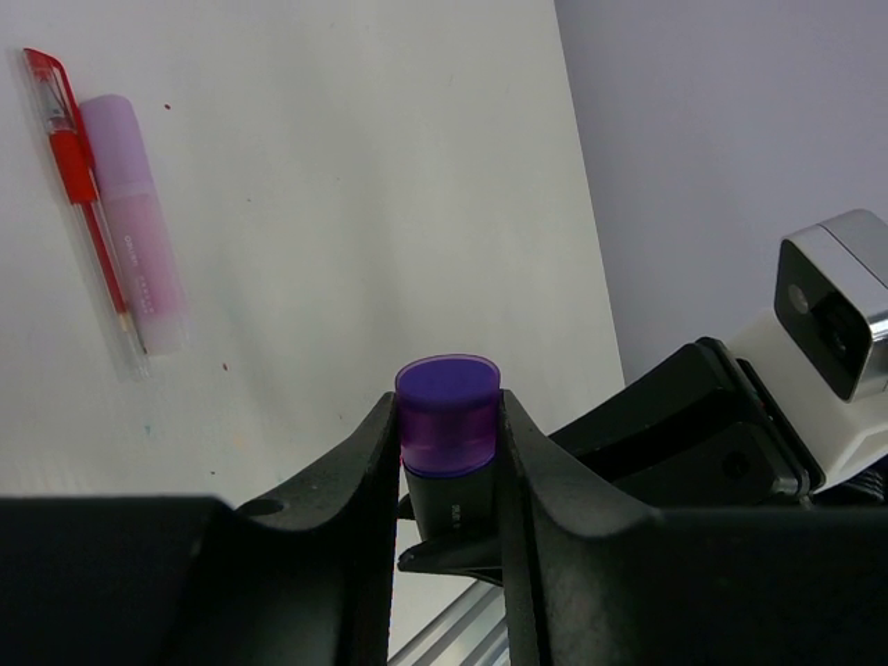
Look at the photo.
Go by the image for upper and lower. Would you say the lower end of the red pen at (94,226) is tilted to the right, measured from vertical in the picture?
Yes.
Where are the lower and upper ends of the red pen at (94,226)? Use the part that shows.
(140,376) and (38,49)
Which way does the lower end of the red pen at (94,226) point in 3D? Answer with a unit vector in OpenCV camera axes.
(0.21, 0.97, 0.16)
